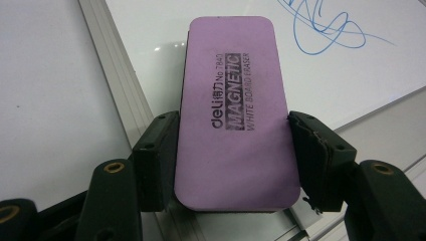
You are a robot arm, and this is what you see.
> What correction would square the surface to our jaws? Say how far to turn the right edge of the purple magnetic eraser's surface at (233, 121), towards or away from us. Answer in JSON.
{"turn": "towards", "degrees": 1}
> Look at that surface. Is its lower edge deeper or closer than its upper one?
Closer.
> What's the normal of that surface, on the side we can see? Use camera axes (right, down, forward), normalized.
(0.01, -0.41, -0.91)
